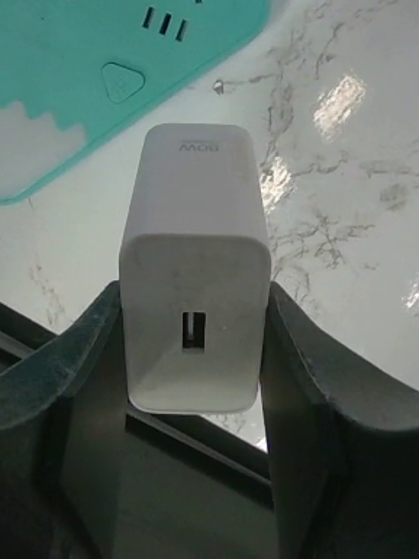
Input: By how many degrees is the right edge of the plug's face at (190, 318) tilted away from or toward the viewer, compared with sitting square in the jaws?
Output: toward by 1°
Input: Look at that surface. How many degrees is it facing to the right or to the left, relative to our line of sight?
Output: left by 2°
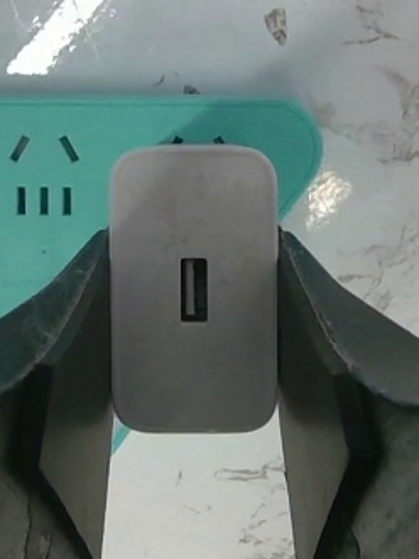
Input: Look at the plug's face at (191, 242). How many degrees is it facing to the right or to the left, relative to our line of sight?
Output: left by 3°
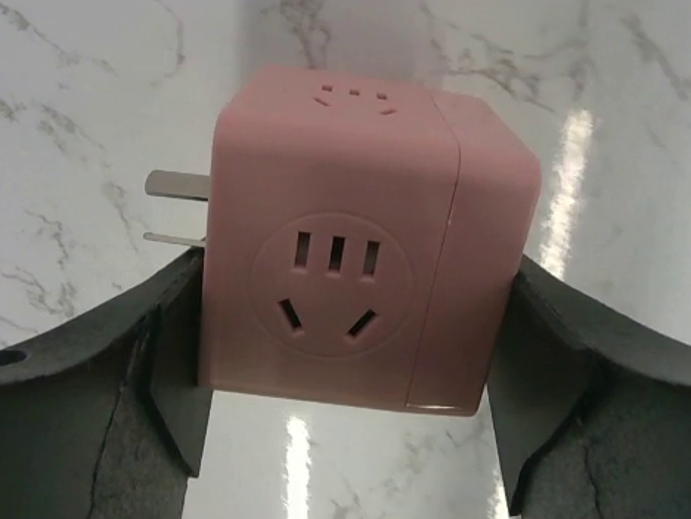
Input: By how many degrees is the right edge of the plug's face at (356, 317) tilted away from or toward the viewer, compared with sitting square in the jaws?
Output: away by 2°
